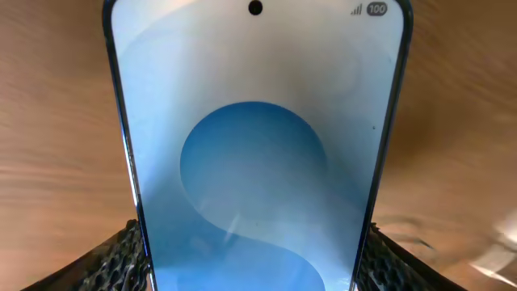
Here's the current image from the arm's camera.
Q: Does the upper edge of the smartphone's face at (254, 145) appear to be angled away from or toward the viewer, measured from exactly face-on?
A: Toward.
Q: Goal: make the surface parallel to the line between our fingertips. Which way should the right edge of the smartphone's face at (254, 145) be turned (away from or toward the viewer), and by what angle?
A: Turn it away from the viewer by 1°.
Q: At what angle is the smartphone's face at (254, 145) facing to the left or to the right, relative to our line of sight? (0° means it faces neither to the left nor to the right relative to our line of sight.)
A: Left by 3°.
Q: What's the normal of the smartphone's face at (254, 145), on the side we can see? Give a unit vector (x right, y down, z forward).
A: [-0.03, 0.36, -0.93]
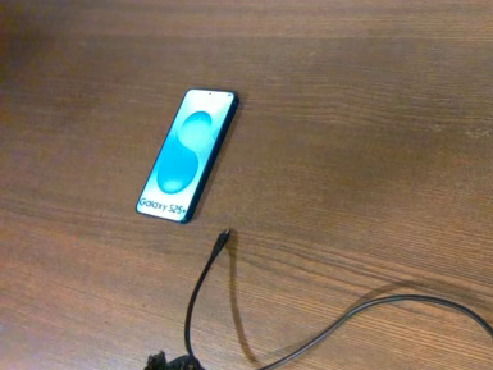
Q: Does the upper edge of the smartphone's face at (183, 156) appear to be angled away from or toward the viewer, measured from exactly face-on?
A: Away.
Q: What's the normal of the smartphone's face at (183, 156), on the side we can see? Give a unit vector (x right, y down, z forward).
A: [-0.57, -0.38, -0.73]
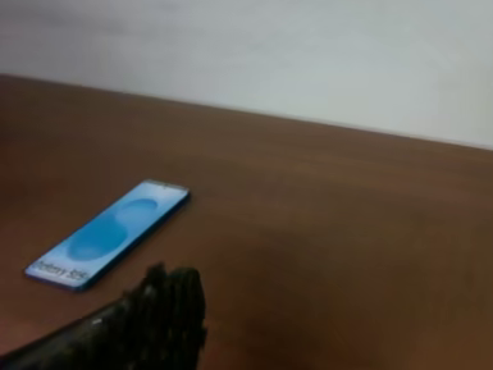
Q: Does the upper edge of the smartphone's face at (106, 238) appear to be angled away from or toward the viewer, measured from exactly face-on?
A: Away.
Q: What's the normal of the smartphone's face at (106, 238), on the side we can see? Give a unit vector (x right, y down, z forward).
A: [-0.18, -0.80, -0.58]
